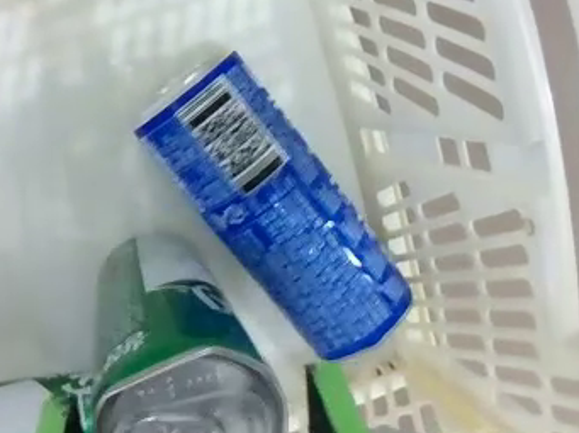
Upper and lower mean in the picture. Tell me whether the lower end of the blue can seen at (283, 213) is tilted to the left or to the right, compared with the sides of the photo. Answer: Right.
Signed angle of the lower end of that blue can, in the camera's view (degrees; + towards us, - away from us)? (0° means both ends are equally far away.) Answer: -17
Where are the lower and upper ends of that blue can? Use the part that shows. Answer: (377, 343) and (186, 86)
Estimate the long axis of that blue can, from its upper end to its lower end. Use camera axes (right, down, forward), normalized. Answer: [0.57, 0.77, 0.28]
